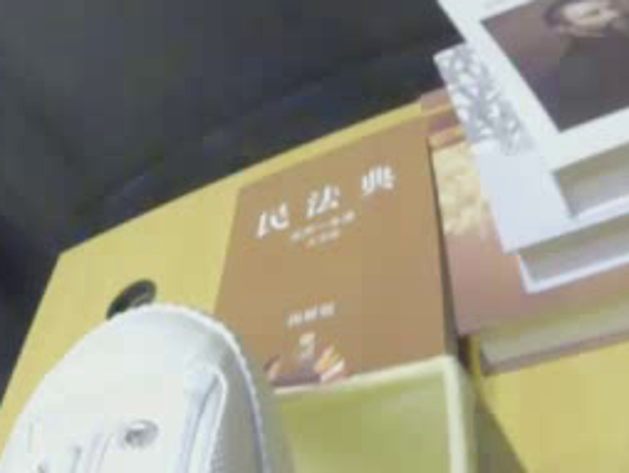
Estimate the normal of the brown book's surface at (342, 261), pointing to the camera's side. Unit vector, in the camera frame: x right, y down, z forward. [-0.54, -0.64, -0.54]
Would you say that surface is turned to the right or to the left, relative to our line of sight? to the left
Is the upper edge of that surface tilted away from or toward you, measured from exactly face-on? away from me
